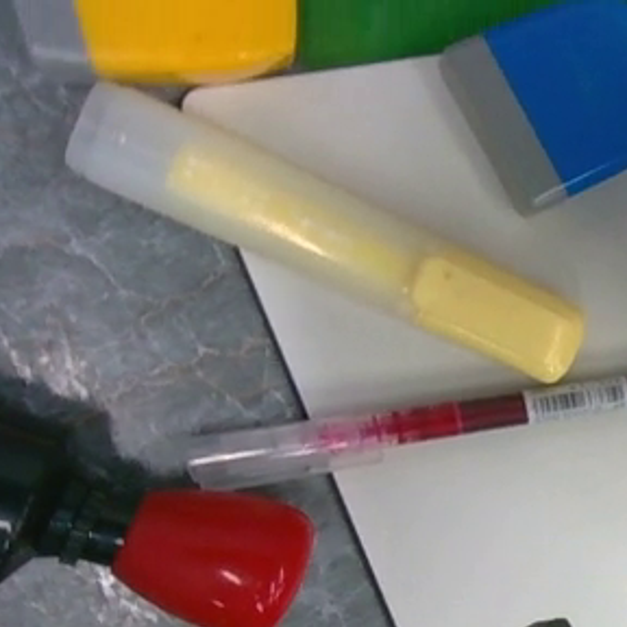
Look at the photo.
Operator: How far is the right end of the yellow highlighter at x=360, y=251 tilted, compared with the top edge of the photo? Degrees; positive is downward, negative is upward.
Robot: 26
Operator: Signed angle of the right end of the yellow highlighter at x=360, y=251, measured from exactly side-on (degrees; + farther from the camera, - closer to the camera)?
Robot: -4
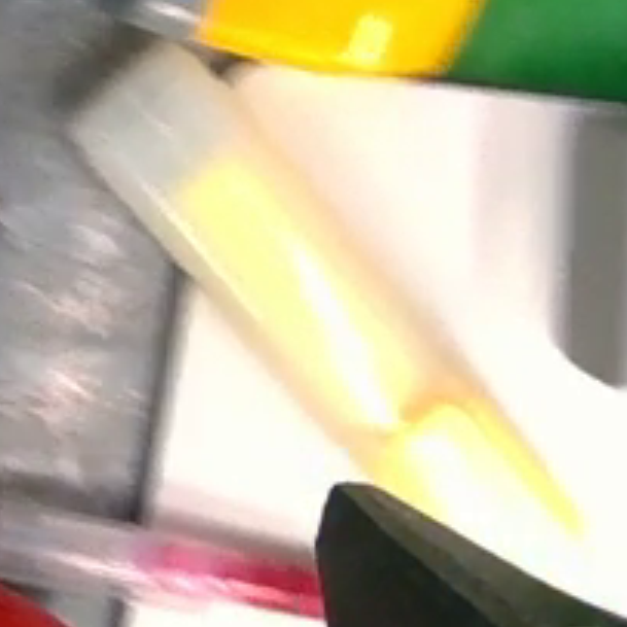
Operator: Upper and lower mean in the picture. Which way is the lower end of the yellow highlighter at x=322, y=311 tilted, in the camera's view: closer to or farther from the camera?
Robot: farther
